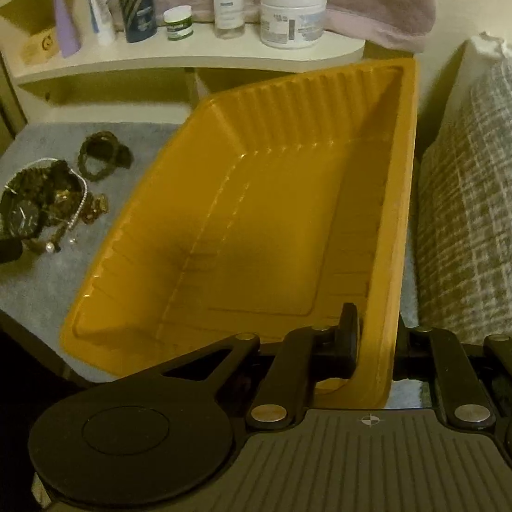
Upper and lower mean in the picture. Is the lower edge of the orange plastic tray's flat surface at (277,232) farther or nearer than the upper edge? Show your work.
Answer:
Normal (right, down, forward): (-0.41, -0.55, -0.73)
Result: Nearer.
